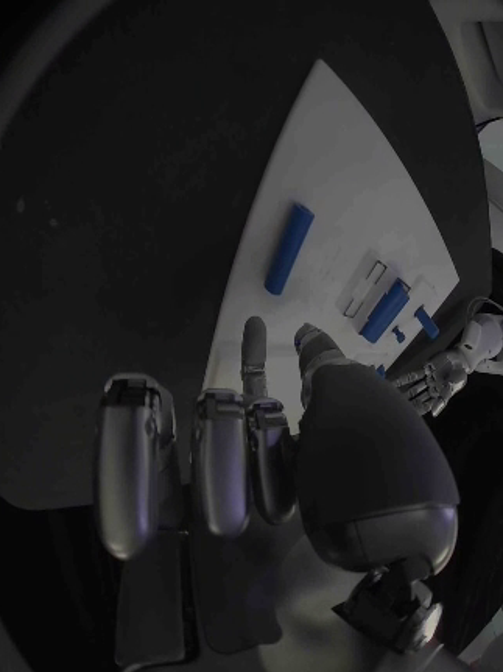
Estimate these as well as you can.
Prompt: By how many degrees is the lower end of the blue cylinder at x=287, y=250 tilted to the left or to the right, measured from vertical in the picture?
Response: 21 degrees left.

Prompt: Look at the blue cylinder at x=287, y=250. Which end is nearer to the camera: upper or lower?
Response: Upper.

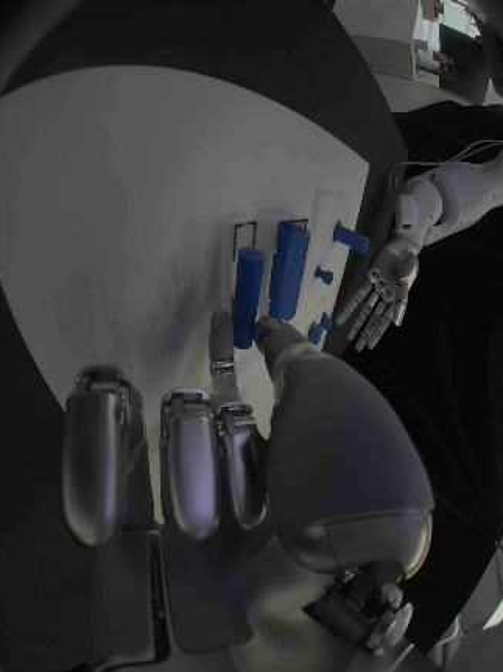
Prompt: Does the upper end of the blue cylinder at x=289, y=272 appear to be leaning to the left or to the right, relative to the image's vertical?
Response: Right.

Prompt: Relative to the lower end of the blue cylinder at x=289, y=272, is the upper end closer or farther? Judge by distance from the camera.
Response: Closer.

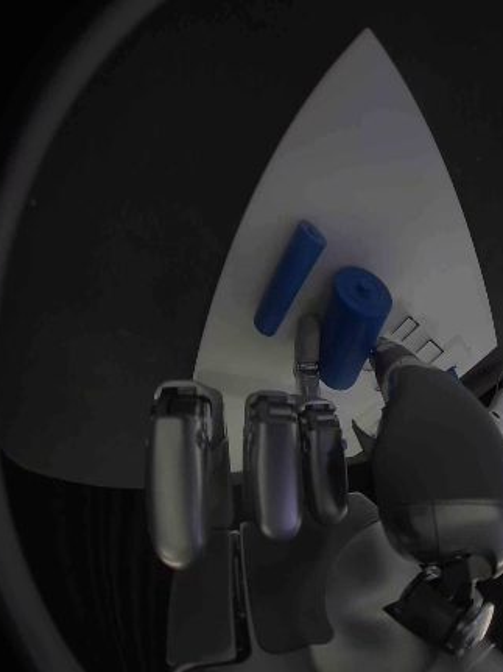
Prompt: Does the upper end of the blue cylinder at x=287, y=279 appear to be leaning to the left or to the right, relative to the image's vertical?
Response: Right.

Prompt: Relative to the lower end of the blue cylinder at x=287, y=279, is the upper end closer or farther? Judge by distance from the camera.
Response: Closer.

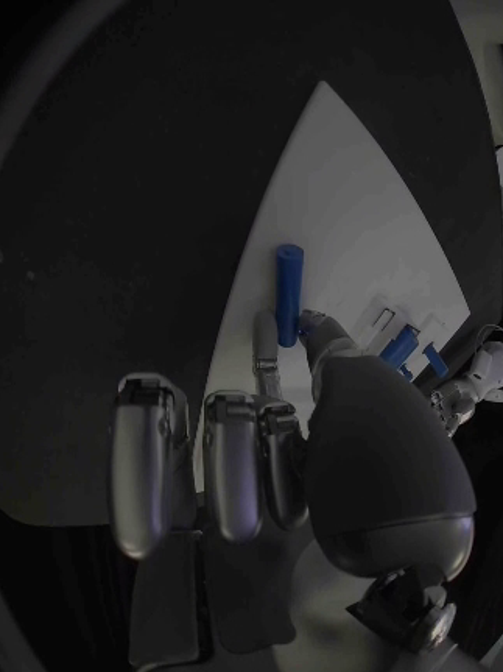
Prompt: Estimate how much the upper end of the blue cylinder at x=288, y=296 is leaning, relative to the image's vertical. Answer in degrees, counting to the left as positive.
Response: -2

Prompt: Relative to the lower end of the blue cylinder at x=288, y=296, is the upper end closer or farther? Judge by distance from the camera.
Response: Closer.

